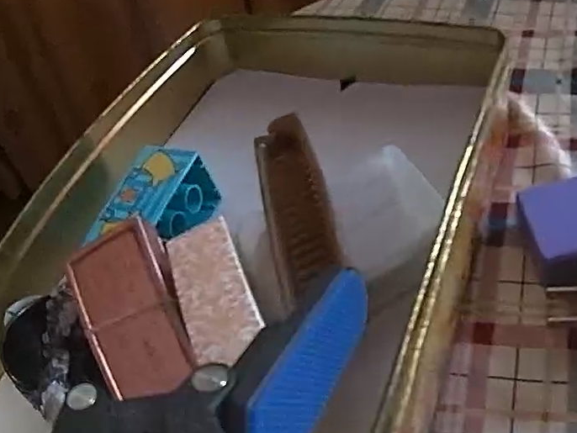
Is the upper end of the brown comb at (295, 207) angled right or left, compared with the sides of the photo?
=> Left.
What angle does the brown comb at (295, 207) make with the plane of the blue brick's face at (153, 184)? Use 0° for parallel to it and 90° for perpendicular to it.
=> 0°.
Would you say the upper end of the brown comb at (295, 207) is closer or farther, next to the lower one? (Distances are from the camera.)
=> Farther.
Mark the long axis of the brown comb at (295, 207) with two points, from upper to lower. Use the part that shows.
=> (281, 114) and (316, 299)
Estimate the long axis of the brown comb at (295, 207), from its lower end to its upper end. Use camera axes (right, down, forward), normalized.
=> (-0.12, -0.70, 0.70)
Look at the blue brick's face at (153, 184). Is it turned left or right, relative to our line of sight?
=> Left.
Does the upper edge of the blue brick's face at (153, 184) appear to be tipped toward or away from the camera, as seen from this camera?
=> Away.
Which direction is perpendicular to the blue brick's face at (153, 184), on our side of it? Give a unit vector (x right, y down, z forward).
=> (-0.33, -0.64, -0.70)
